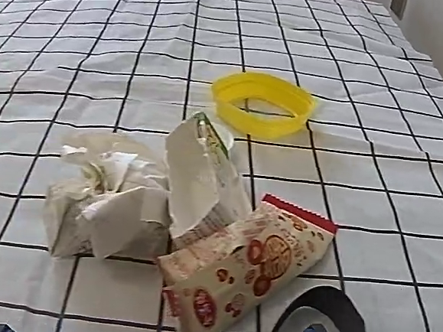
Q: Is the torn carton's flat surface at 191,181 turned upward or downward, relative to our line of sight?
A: Upward
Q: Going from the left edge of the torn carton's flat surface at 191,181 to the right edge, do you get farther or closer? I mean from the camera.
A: Closer
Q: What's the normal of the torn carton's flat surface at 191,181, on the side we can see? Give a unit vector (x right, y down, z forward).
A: [-0.40, -0.69, -0.61]
